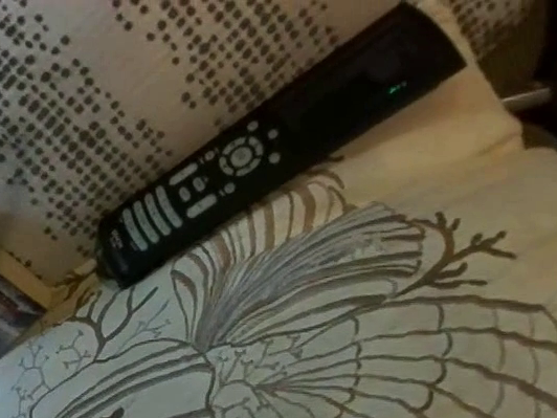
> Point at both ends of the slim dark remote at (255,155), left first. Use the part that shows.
(98,267) and (442,23)
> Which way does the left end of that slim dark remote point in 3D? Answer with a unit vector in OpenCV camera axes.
[-0.83, 0.56, -0.09]
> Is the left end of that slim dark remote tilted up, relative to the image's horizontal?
no
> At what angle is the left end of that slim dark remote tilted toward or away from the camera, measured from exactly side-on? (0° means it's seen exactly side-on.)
toward by 6 deg
